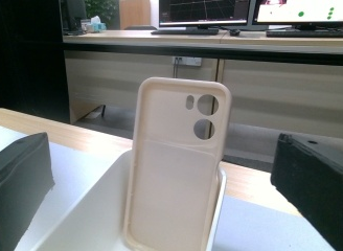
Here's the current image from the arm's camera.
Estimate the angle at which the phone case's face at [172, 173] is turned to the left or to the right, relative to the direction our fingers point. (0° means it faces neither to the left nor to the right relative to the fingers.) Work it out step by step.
Normal (right, down, forward): (-0.27, 0.10, -0.96)
Fingers: (-0.14, -0.30, 0.95)
Result: 24 degrees to the left

